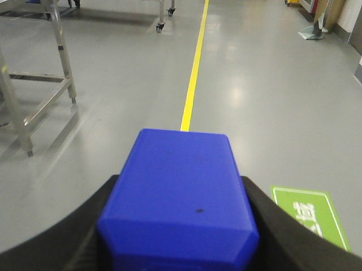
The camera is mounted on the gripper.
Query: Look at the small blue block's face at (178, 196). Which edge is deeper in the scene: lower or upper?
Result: The upper edge
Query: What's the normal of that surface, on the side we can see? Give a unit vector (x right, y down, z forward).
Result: x=0.02, y=-0.93, z=-0.37
